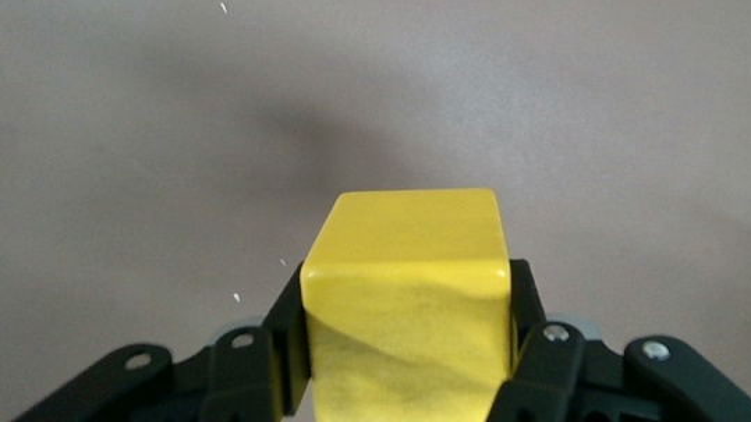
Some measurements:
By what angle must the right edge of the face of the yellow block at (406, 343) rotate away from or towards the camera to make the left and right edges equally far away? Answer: Turn it away from the camera by 7°.
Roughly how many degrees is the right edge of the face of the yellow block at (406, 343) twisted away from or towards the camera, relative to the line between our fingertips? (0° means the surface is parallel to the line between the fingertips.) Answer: Towards the camera by 2°.
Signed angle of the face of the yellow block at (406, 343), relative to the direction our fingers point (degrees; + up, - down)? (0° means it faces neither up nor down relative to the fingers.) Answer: -3
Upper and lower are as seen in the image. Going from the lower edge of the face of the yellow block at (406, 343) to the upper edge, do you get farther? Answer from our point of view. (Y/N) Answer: N
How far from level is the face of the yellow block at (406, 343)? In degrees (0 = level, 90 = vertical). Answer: 13°.
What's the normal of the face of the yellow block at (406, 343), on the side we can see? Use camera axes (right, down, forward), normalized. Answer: (-0.16, 0.37, -0.91)
